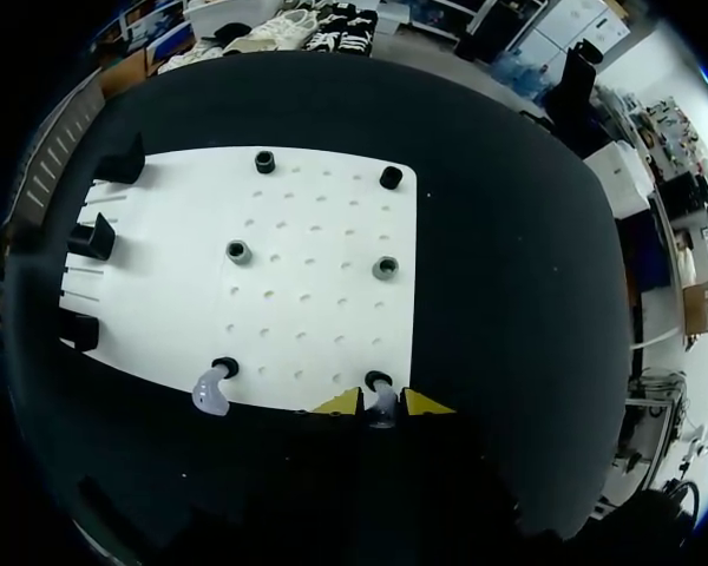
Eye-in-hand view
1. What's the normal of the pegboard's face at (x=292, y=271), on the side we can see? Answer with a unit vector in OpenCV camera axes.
(0.15, -0.20, -0.97)
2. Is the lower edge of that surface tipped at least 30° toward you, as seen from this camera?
nope
